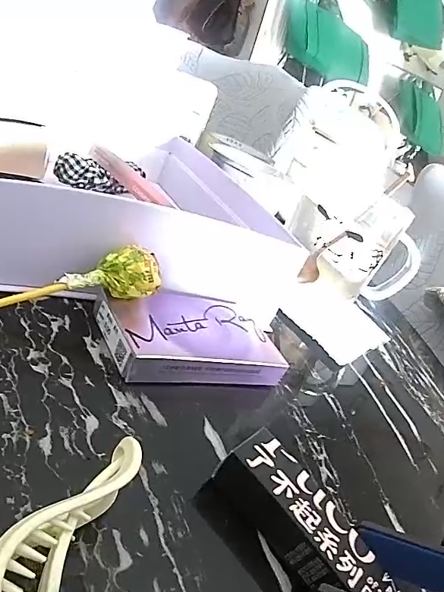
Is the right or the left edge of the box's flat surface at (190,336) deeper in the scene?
the right edge
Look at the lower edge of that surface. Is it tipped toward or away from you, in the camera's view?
toward me
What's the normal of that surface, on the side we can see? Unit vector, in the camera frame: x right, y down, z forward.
[0.42, -0.80, -0.43]
